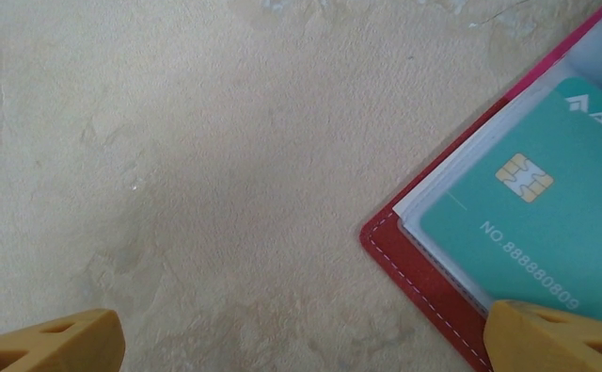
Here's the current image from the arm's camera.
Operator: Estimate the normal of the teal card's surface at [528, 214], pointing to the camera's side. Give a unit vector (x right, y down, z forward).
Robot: x=-0.32, y=-0.18, z=-0.93
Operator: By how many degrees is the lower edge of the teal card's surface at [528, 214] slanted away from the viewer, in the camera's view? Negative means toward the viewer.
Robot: -7
